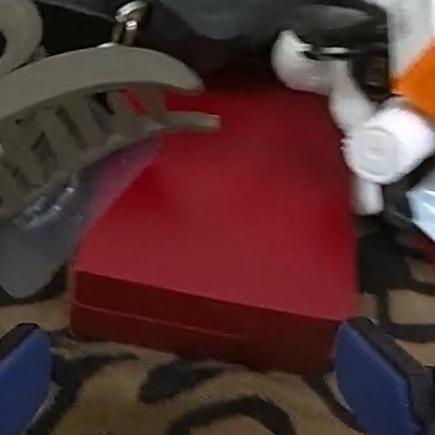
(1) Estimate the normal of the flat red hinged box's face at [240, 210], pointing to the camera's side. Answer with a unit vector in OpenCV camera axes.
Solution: [0.24, -0.56, -0.79]
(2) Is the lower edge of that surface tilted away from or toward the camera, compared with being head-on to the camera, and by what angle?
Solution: Toward the camera by 36 degrees.
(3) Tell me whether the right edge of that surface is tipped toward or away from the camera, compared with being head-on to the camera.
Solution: Away from the camera.
